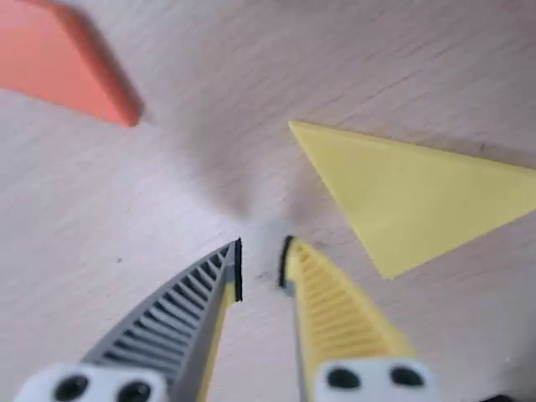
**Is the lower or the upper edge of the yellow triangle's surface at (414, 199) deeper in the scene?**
the lower edge

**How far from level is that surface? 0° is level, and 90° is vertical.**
1°

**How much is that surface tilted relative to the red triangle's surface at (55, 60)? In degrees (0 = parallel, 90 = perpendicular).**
3°

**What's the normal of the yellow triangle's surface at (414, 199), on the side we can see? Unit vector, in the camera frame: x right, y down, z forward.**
x=0.05, y=0.48, z=-0.88

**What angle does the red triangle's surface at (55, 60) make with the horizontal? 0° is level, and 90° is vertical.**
4°

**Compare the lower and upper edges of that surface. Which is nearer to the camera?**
the upper edge

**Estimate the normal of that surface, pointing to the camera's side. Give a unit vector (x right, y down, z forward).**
x=0.01, y=0.50, z=-0.87

